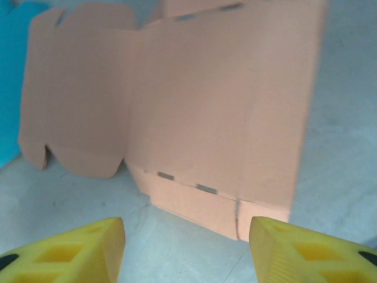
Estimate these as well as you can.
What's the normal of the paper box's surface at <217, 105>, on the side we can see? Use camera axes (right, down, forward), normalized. [-0.62, 0.02, -0.79]
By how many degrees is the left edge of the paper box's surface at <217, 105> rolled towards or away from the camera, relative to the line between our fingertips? 39° away
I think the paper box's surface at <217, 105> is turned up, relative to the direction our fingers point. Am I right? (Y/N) Y
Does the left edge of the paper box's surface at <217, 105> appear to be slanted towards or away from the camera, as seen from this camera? Away
